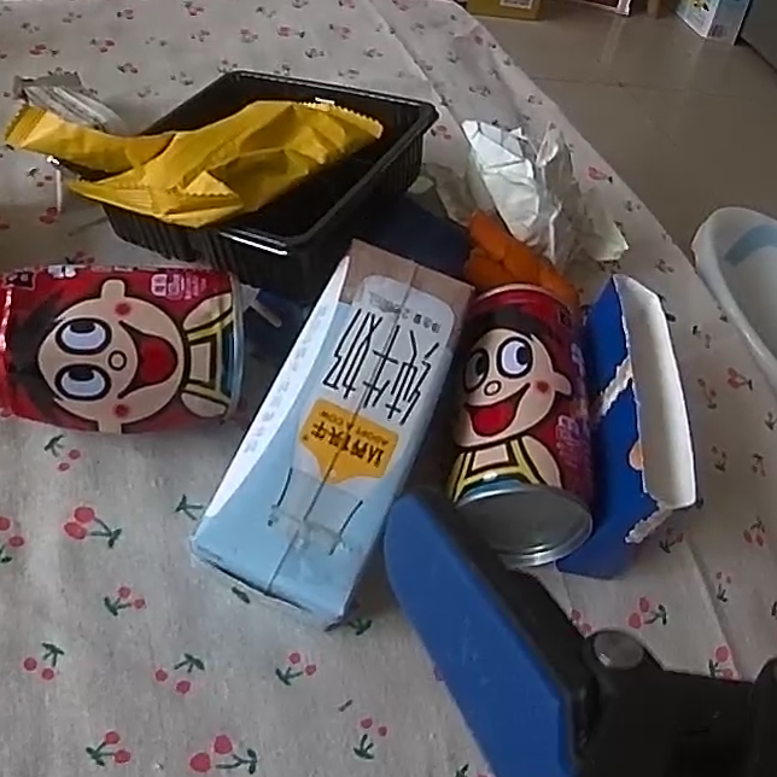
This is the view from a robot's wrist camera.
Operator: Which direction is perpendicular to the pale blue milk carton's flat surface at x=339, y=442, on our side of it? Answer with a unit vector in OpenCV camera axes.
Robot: [0.23, -0.43, -0.87]
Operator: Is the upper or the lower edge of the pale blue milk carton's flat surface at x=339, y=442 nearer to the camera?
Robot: the lower edge
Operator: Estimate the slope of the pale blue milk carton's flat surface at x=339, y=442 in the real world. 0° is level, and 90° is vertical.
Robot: 11°
